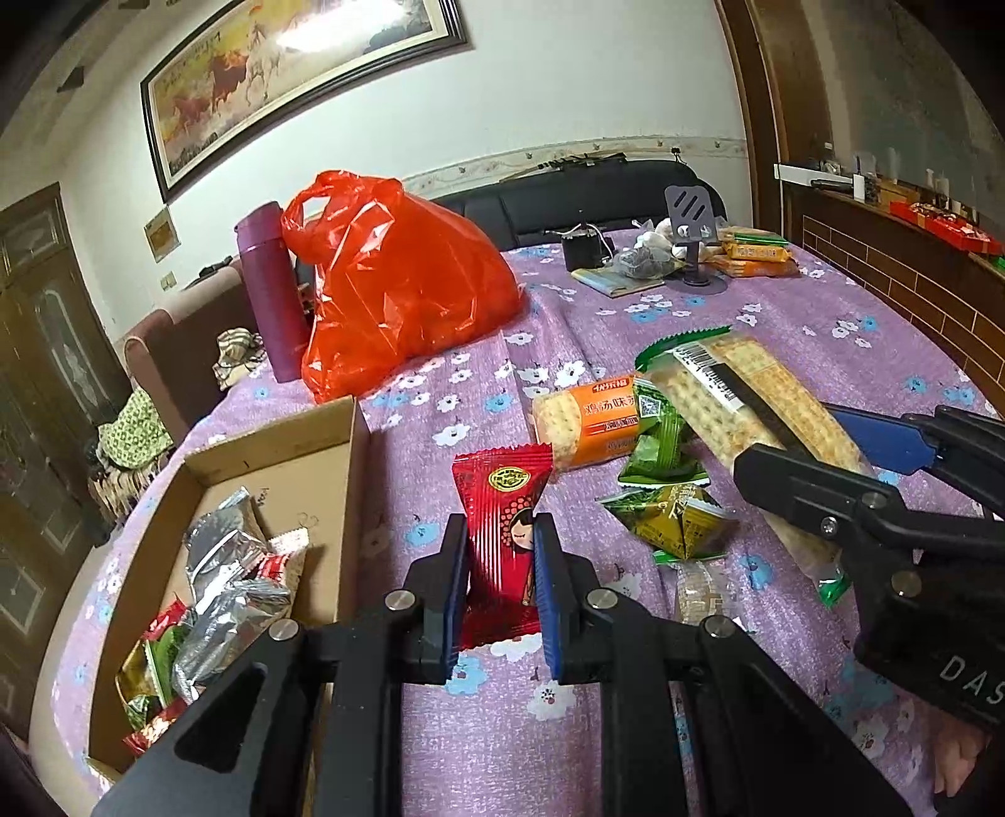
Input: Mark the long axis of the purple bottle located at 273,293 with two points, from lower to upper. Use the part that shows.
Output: 299,378 and 254,207
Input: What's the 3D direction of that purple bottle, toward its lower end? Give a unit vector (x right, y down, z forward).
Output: [0.15, 0.89, 0.44]
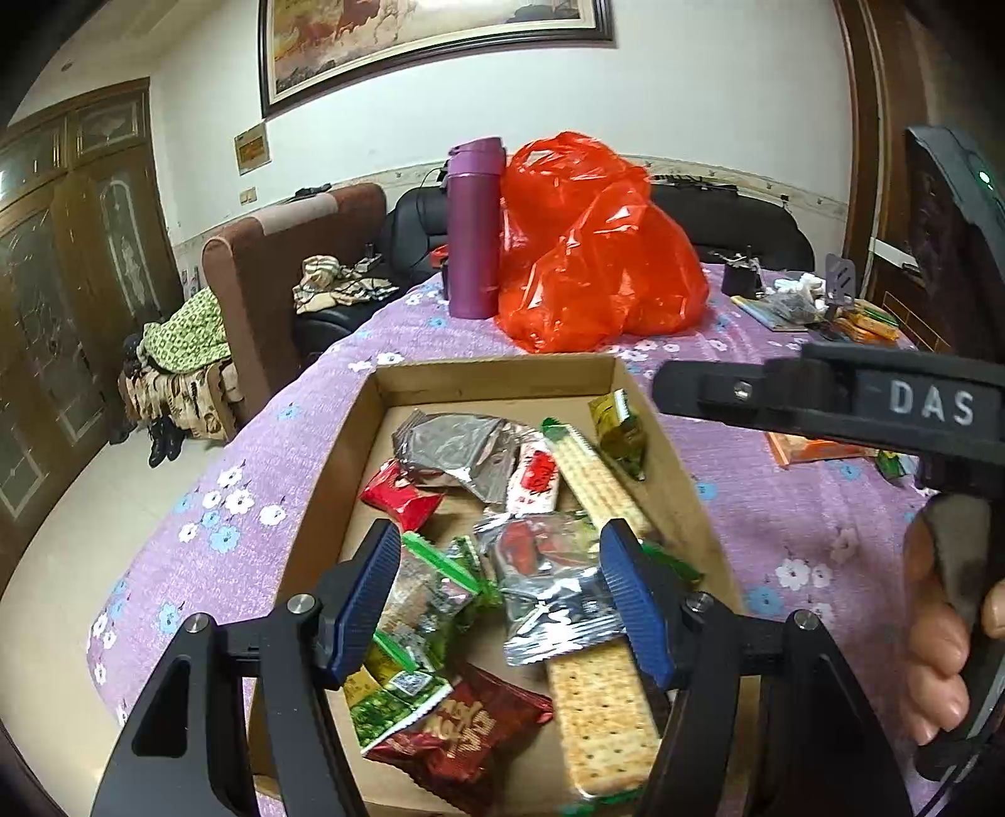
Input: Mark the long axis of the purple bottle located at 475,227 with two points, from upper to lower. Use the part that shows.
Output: 475,137 and 476,318
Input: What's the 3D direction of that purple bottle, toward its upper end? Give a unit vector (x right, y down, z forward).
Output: [0.01, -0.88, -0.47]
